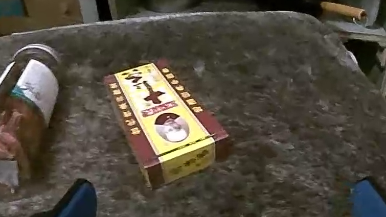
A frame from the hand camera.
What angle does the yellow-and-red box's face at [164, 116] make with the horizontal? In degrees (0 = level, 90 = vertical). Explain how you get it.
Normal (right, down, forward): x=-0.08, y=-0.78, z=-0.61
Up: x=-0.11, y=-0.78, z=-0.62
Result: 2°.
